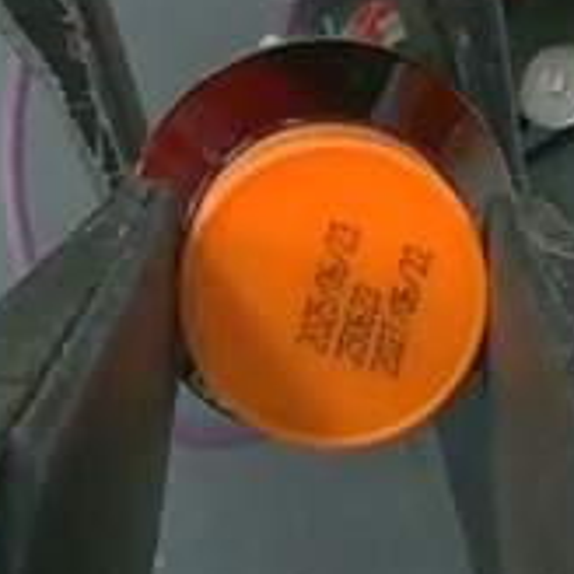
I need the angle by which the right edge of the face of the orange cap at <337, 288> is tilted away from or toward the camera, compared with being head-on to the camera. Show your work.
Normal (right, down, forward): [-0.05, 0.19, -0.98]
Result: toward by 1°
